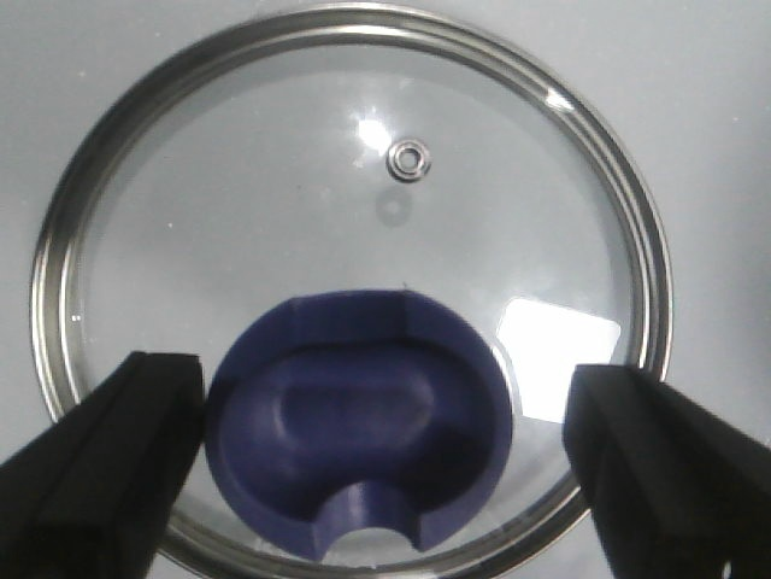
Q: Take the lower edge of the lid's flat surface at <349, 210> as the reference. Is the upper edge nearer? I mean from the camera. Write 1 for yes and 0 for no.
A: 1
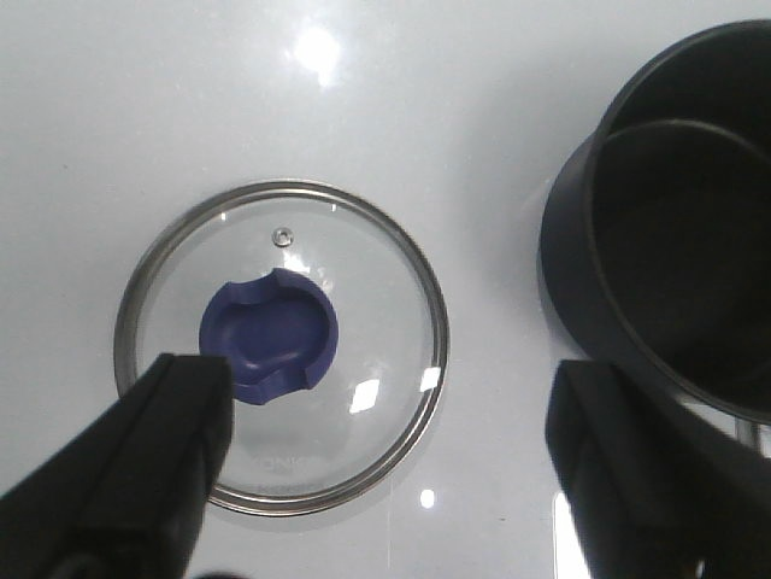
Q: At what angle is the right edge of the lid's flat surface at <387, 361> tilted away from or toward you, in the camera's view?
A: away by 1°
